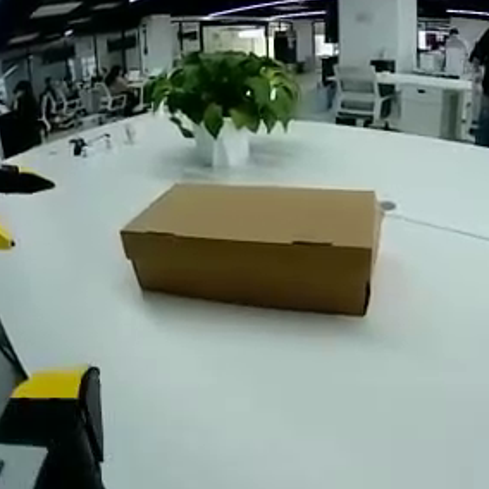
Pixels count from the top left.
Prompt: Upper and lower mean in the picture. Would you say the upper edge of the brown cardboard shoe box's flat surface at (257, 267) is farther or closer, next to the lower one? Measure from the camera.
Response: Closer

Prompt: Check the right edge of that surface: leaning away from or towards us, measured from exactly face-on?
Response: Towards us

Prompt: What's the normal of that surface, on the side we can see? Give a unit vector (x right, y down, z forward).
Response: (-0.31, 0.53, -0.79)

